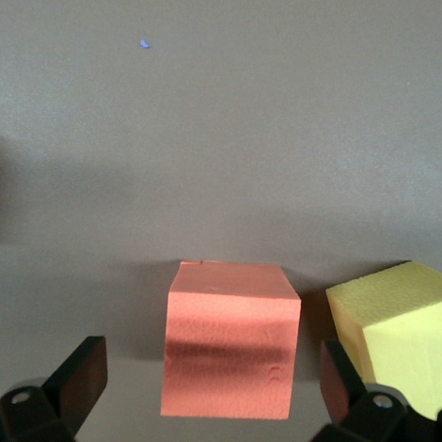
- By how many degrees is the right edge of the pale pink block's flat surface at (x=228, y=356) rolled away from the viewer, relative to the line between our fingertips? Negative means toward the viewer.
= 3
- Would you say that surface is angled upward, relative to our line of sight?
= no
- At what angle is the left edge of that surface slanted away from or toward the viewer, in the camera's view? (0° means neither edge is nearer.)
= toward the viewer by 2 deg
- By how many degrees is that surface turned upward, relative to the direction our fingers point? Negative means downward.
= -2
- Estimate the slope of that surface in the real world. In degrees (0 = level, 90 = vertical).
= 0 deg
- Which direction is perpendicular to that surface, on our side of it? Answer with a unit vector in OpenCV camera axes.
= (0.01, 0.12, -0.99)
